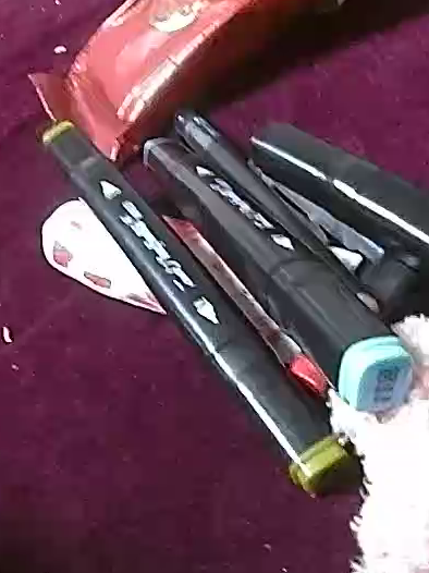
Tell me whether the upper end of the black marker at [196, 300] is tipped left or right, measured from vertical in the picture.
left
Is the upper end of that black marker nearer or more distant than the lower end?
more distant
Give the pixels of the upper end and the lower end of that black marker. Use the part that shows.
[51, 126] and [336, 480]
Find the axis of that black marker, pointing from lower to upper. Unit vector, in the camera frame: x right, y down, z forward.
x=-0.52, y=-0.63, z=0.58
